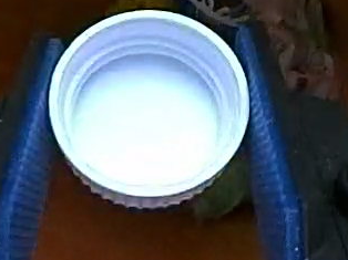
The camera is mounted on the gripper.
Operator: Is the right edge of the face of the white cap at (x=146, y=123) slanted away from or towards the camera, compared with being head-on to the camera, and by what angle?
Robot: Away by 1 deg
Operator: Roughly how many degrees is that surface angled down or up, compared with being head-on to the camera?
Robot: Up by 4 deg
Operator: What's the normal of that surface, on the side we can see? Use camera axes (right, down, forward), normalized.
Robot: x=0.06, y=-0.07, z=-1.00
